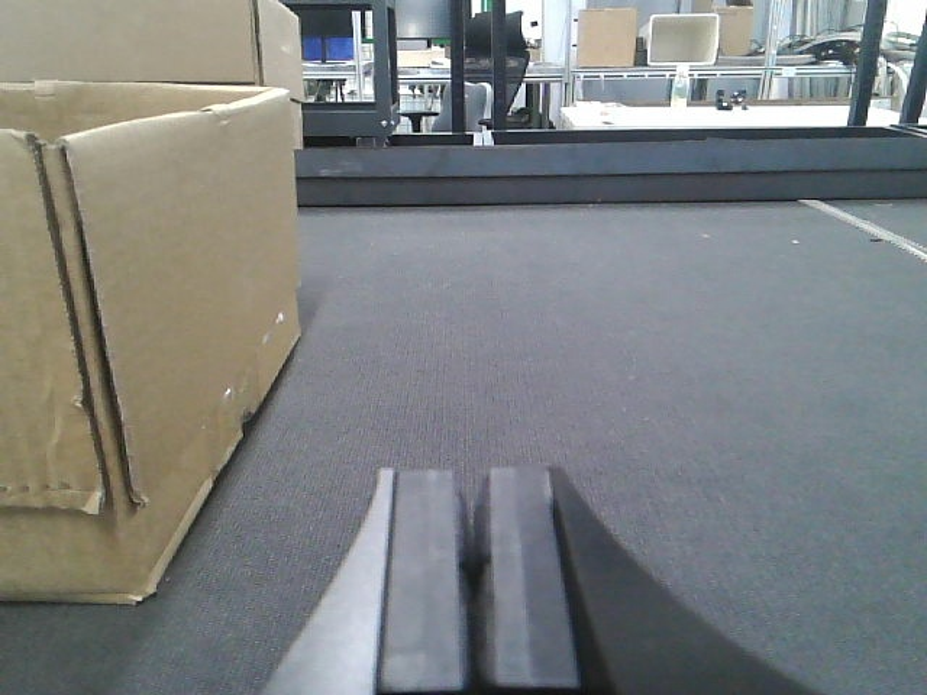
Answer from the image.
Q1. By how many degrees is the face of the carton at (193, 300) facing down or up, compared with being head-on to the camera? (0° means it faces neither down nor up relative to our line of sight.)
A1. 6 degrees down

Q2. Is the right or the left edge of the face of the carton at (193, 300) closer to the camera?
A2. Left

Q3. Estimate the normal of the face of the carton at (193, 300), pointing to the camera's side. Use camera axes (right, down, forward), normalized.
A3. [1.00, 0.05, -0.01]

